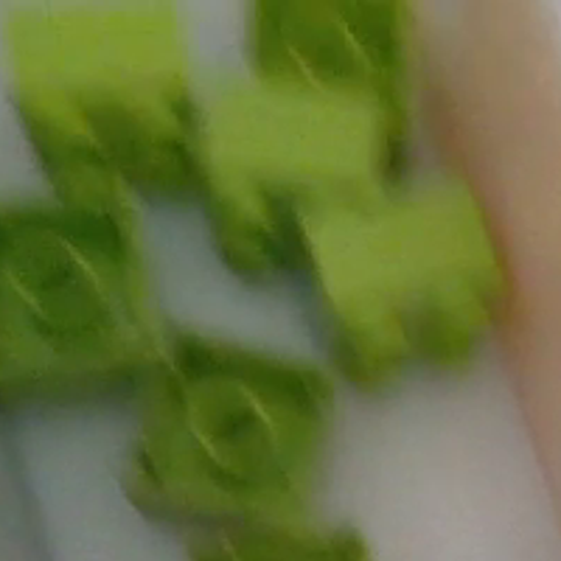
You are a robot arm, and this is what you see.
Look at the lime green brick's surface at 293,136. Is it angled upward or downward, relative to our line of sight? Up
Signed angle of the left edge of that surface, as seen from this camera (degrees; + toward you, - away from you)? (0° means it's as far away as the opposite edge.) -1
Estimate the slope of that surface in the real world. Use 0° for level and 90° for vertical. 1°
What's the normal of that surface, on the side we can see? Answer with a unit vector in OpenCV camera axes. [-0.04, -0.45, -0.89]
